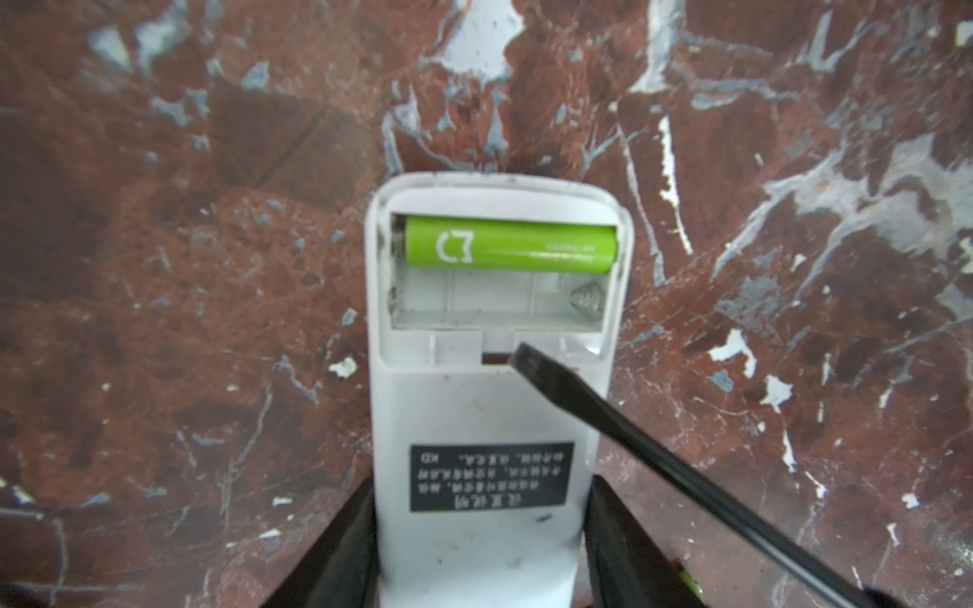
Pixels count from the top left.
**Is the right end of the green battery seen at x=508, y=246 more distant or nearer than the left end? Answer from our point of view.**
more distant

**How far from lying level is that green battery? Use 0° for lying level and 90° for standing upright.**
0°

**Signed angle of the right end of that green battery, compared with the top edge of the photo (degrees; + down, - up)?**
3

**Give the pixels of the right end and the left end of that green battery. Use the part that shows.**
x=616, y=252 and x=404, y=240

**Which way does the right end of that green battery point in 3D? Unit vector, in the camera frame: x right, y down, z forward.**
(0.99, 0.03, 0.14)

